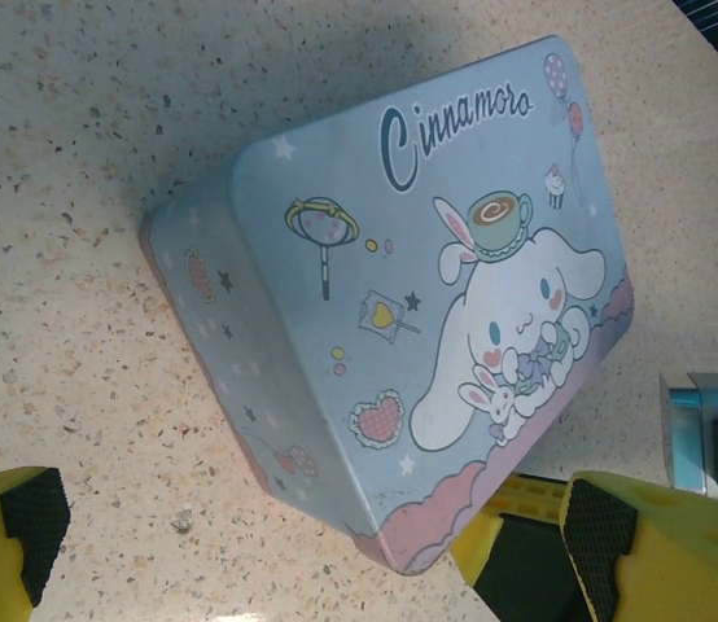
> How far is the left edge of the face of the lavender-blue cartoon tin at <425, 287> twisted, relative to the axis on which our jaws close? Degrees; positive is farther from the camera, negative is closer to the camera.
-35
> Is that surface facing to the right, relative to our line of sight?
yes
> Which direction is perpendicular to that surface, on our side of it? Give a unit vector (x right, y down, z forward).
(0.64, -0.02, -0.77)
